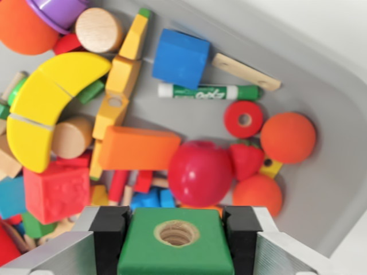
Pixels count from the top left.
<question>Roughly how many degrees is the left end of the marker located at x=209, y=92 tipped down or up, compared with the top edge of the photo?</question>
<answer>Up by 1°</answer>
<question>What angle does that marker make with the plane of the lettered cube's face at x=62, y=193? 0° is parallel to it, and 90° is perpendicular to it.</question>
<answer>42°</answer>
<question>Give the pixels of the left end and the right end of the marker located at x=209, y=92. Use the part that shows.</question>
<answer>x=158, y=91 and x=262, y=93</answer>
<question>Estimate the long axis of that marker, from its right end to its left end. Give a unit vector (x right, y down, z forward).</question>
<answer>(-1.00, -0.02, 0.00)</answer>
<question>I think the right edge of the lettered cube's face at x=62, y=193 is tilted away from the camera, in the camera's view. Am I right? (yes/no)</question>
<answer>Yes</answer>
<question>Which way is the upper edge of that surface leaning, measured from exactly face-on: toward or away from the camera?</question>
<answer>Toward the camera</answer>
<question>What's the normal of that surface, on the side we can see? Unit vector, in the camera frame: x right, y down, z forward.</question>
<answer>(0.68, 0.15, -0.72)</answer>
